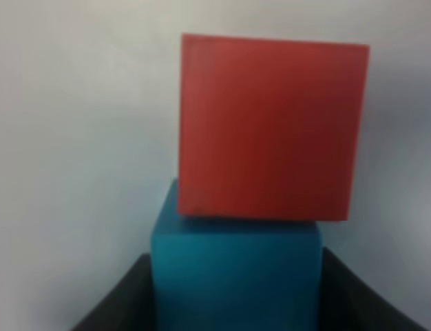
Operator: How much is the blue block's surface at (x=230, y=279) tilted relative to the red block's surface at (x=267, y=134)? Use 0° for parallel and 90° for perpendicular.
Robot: 1 degree
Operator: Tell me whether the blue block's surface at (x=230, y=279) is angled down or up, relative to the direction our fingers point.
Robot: up
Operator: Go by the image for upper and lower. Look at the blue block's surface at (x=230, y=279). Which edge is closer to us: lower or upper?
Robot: upper
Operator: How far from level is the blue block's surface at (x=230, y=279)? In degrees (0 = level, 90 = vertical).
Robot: 4 degrees
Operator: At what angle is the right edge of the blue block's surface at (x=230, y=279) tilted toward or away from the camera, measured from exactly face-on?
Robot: away by 3 degrees
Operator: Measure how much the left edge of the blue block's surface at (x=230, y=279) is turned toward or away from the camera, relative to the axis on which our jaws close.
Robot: 0 degrees
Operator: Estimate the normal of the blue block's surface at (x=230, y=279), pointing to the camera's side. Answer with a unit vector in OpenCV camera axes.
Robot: [0.01, 0.22, -0.98]
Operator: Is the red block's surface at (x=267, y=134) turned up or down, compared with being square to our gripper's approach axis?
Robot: up
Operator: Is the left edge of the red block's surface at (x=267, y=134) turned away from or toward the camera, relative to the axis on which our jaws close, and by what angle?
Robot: toward by 2 degrees
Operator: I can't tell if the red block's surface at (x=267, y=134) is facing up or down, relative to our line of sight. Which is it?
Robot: down
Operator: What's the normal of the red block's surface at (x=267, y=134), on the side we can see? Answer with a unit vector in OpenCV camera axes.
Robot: [0.03, 0.22, -0.97]
